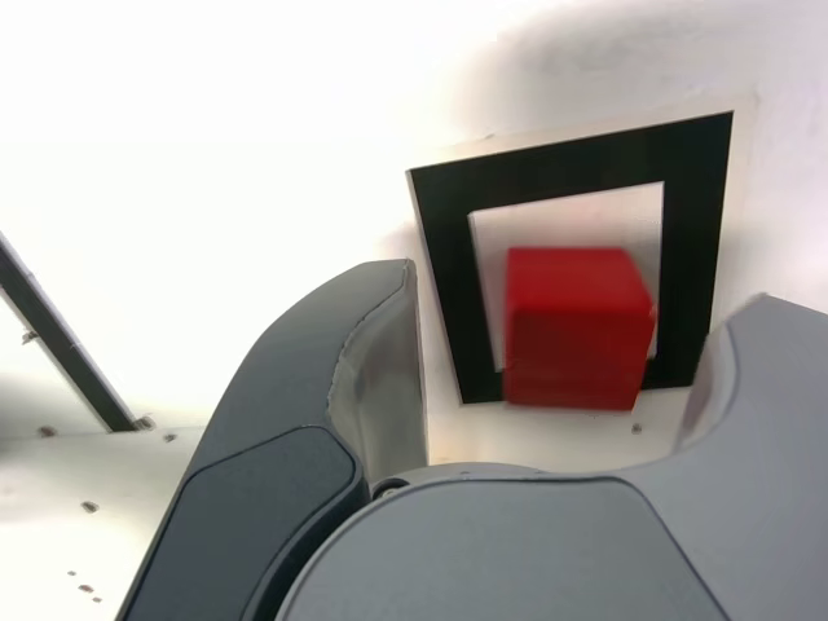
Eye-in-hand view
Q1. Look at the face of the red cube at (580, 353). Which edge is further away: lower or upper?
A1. Lower.

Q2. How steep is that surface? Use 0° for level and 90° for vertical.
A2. 3 deg.

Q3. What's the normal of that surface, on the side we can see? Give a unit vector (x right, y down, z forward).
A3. [-0.15, 0.58, -0.80]

